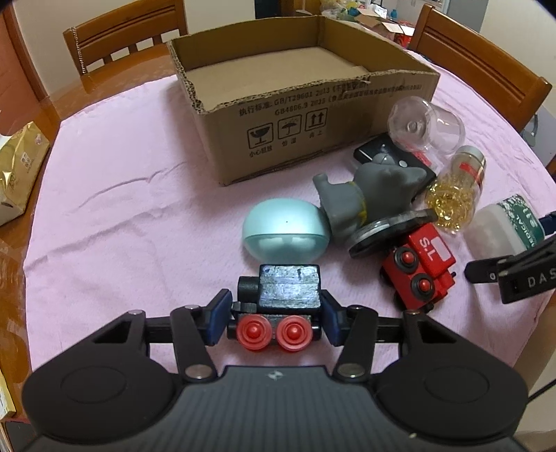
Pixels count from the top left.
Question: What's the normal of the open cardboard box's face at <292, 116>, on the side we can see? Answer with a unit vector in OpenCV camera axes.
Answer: x=0.44, y=0.77, z=-0.47

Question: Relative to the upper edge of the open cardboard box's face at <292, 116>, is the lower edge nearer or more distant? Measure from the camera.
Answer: more distant

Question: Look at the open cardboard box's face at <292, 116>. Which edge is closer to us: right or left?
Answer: left

